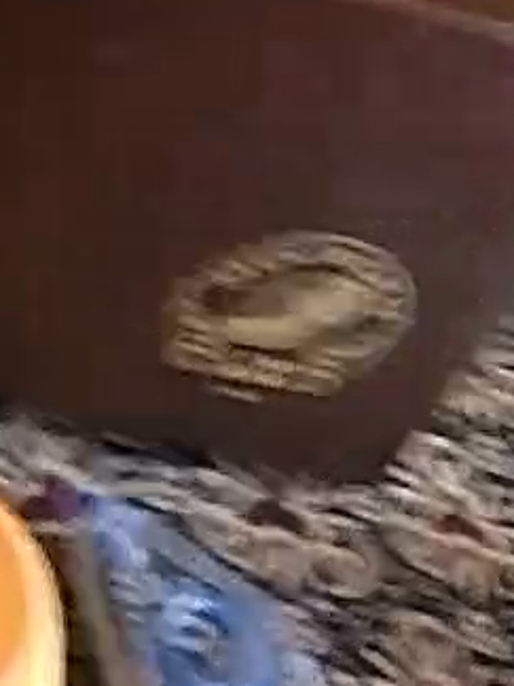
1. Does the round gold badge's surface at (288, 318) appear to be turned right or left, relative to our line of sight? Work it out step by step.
Normal (right, down, forward): [0.19, 0.69, -0.70]
Result: right
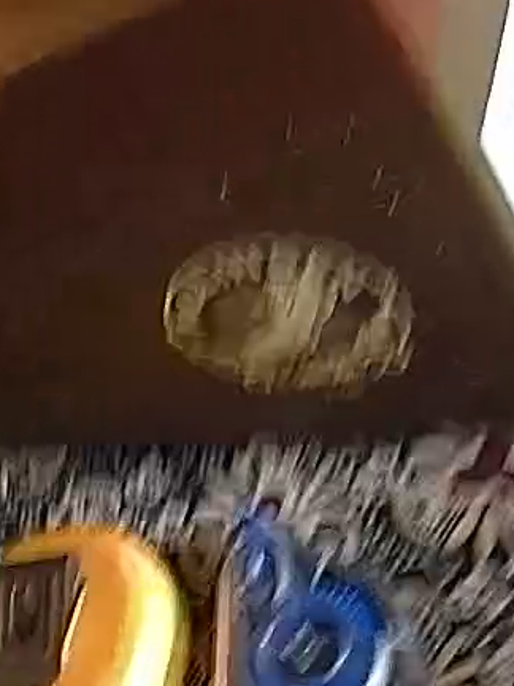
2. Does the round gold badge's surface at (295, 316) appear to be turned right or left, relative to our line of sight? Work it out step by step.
Normal (right, down, forward): [-0.13, 0.84, -0.53]
Result: left
